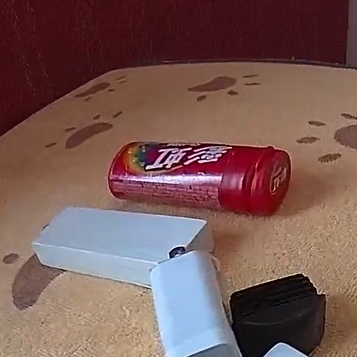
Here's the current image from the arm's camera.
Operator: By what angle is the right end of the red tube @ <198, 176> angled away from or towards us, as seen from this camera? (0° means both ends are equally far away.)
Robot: 32° towards
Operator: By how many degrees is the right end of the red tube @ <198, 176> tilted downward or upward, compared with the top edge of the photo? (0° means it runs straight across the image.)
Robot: 5° down
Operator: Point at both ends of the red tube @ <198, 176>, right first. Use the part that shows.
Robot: <289, 186> and <108, 170>
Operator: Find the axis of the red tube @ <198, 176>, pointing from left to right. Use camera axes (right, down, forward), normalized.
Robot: (0.84, 0.10, -0.54)
